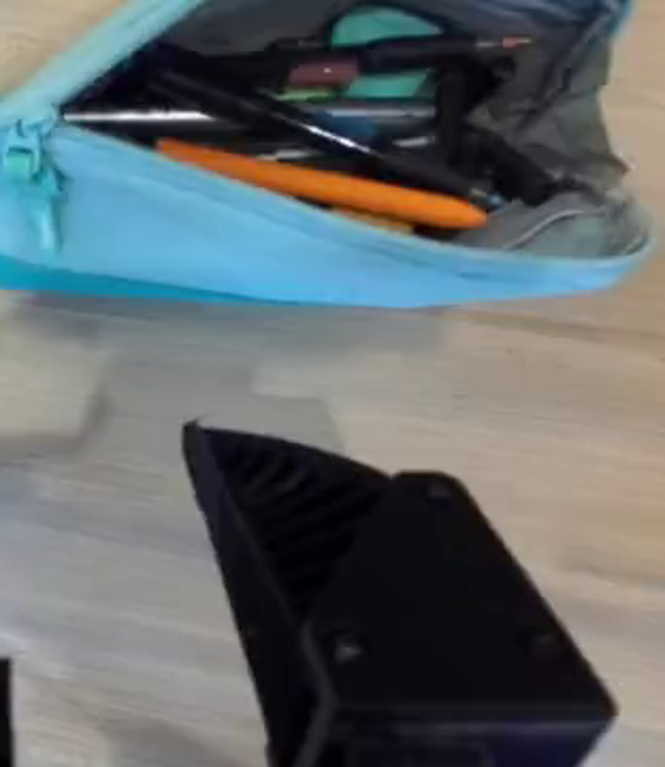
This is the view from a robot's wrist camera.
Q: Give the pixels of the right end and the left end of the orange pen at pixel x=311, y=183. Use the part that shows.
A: x=485, y=222 and x=156, y=149
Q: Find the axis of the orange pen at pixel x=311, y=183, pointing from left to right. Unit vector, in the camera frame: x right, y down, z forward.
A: (0.91, 0.23, 0.34)
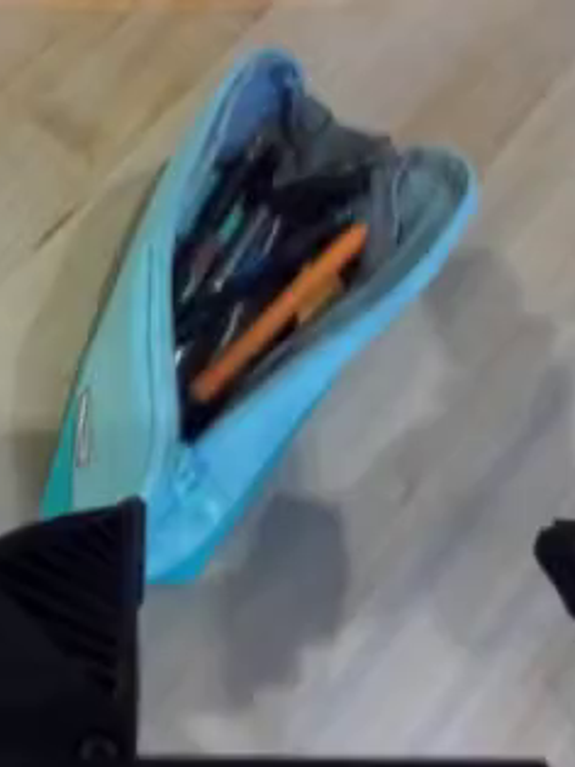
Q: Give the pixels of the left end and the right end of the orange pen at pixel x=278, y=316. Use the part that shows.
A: x=195, y=399 and x=367, y=228
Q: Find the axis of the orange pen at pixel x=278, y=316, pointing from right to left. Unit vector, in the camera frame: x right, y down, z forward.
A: (-0.64, 0.66, -0.40)
